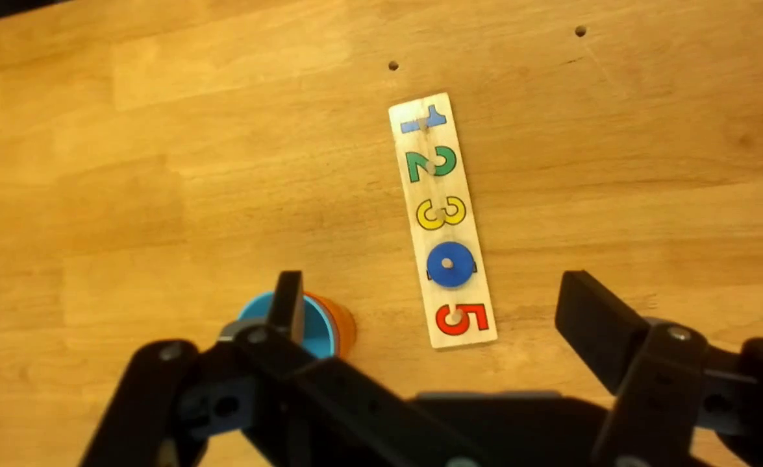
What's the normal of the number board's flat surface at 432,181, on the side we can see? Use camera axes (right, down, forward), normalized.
x=-0.18, y=-0.09, z=-0.98
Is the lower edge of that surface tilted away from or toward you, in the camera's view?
Toward
